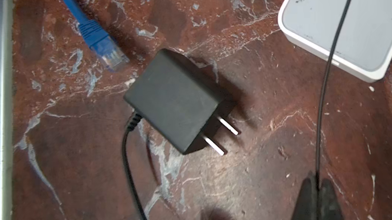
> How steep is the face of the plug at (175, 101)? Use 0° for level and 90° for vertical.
1 degree
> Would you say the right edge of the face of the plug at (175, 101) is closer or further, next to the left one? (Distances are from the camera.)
Closer
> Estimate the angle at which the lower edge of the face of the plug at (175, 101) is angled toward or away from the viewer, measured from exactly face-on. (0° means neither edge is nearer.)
4 degrees toward
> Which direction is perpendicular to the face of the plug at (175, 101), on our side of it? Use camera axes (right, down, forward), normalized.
x=-0.46, y=-0.02, z=-0.89
